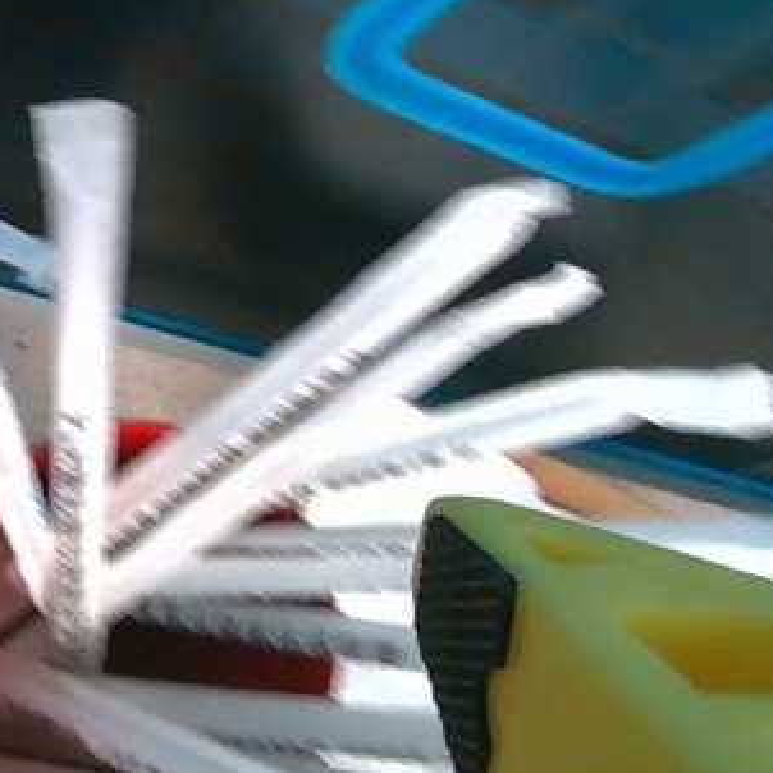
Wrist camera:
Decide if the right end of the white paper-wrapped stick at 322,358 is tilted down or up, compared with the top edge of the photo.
Up

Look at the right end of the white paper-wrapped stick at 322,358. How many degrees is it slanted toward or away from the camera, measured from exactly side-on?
19° toward the camera

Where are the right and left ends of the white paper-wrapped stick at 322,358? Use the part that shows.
551,175 and 101,533

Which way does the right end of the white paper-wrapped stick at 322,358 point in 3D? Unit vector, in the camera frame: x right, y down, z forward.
x=0.76, y=-0.59, z=-0.28

